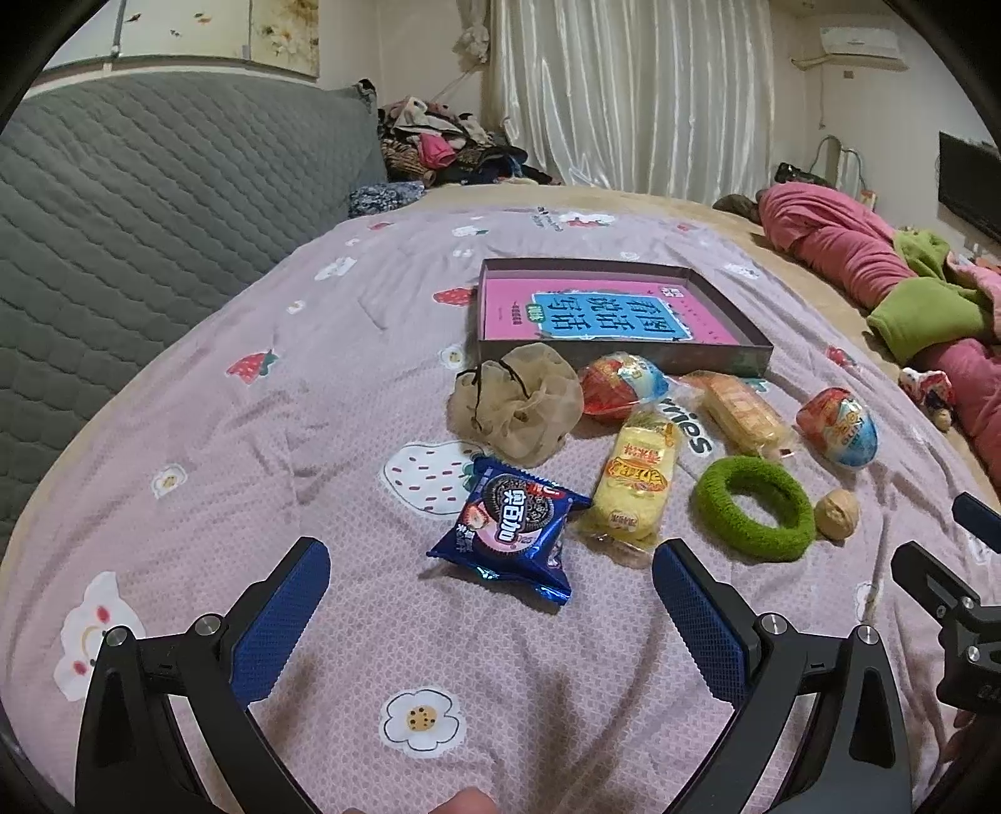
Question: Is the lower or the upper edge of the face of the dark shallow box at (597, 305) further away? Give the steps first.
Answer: Normal (right, down, forward): x=-0.02, y=-0.76, z=-0.65
Result: The upper edge

